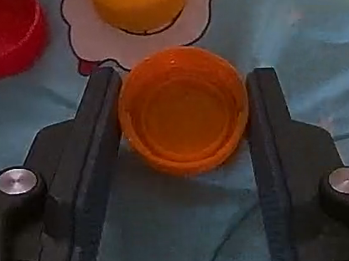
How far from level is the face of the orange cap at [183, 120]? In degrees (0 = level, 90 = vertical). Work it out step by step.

Normal (right, down, forward): x=-0.03, y=0.08, z=-1.00
Up: x=-0.11, y=-0.35, z=-0.93
Result: 26°

